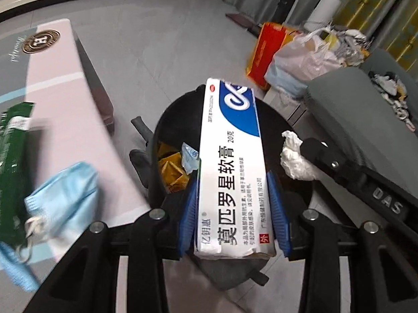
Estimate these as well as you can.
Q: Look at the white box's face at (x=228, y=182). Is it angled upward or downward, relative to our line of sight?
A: Up.
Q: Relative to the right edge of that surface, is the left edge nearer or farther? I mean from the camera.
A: Nearer.
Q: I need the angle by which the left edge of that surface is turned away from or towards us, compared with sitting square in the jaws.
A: Towards by 12 degrees.
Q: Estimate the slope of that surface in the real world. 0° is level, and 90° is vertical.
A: 10 degrees.
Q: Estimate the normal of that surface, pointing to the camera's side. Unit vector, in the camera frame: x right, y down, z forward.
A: (0.13, -0.50, -0.85)
